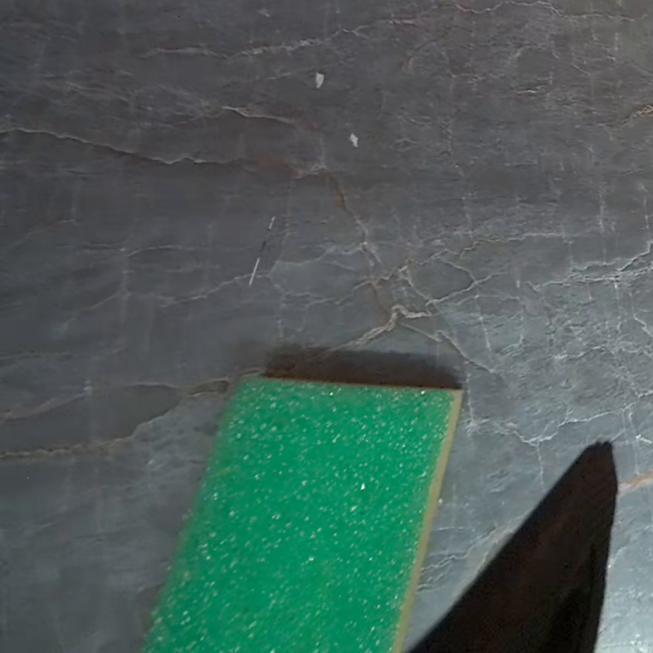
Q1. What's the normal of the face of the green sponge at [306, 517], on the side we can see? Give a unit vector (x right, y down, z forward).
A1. x=-0.26, y=-0.05, z=-0.96

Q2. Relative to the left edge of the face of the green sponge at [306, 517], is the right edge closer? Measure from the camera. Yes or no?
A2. yes

